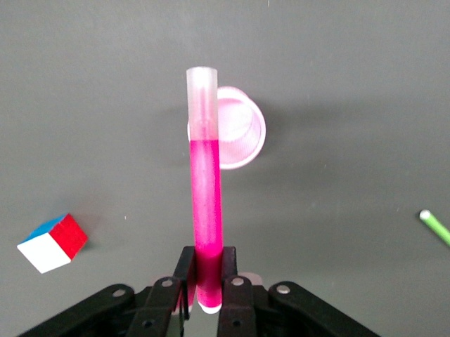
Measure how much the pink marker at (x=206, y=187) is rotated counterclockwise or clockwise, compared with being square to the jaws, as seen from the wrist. CCW by 1 deg
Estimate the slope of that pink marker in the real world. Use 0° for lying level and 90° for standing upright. 19 deg
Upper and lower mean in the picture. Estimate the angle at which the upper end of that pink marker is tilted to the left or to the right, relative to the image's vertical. left by 2 deg
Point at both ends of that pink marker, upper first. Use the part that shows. (x=202, y=67) and (x=210, y=313)
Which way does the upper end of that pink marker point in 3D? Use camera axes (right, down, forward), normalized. (-0.03, -1.00, -0.04)
